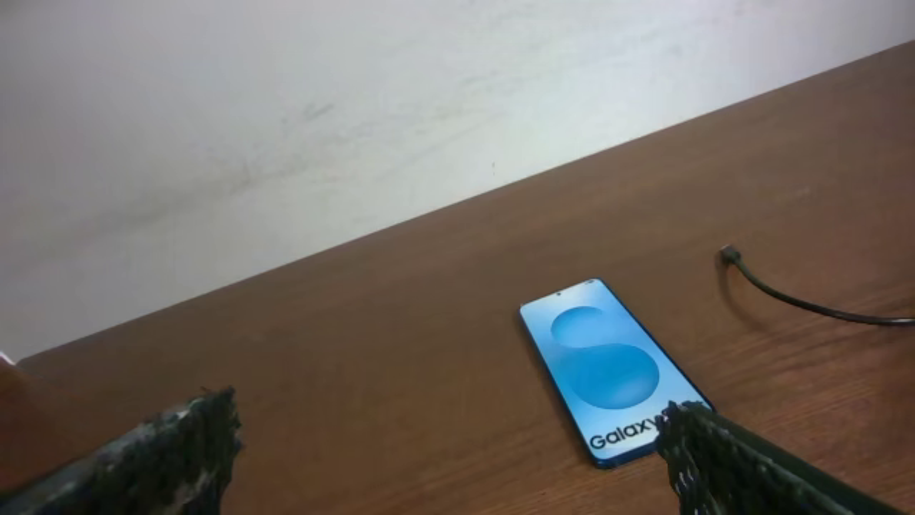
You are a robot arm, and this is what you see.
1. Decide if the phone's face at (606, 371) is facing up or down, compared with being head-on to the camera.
Up
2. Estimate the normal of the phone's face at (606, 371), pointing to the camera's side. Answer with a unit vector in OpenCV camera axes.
[-0.31, -0.82, -0.49]
